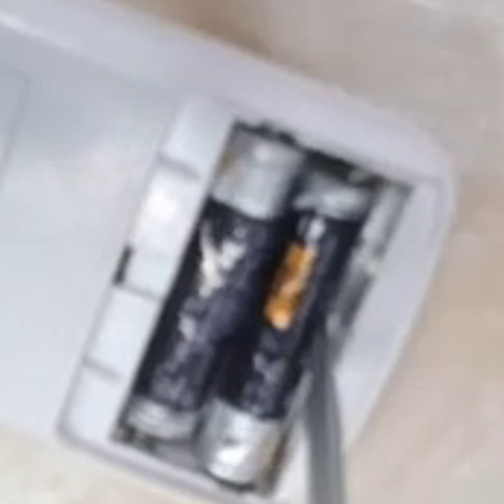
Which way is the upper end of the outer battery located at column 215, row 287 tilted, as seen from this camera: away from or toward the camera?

toward

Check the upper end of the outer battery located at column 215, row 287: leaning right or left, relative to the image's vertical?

right

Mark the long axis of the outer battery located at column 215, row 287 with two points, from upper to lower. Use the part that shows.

column 281, row 139 and column 148, row 437

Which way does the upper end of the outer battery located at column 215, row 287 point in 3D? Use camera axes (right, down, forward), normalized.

x=0.38, y=-0.85, z=-0.37

